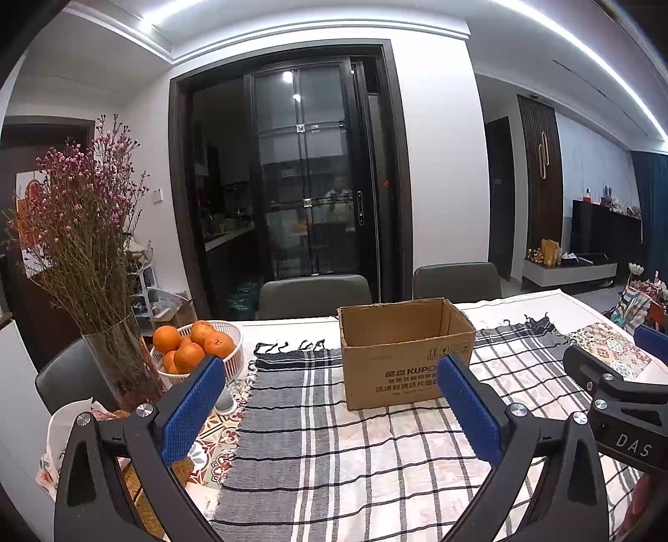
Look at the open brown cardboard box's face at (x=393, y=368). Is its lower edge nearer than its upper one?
nope
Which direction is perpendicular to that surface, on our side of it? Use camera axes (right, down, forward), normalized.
x=0.02, y=0.30, z=-0.95
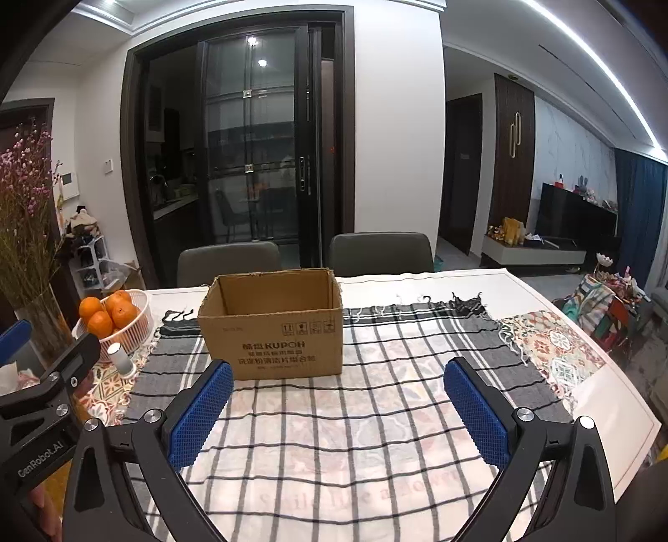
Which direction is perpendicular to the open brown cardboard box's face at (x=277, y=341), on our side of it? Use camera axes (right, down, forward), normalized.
x=0.13, y=0.43, z=-0.89
